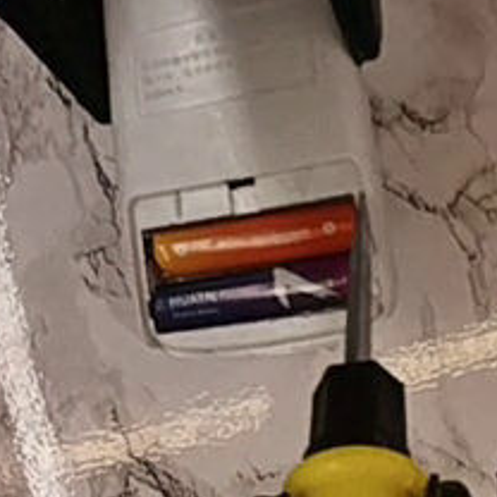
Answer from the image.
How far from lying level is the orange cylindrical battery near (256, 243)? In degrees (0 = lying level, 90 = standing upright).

12°

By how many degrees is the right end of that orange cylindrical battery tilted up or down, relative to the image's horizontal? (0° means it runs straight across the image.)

10° up

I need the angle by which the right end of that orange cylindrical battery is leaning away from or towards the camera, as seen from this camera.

13° towards

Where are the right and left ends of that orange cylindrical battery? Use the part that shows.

(359, 224) and (152, 261)

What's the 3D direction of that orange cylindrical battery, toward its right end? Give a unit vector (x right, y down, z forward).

(0.96, -0.17, -0.23)

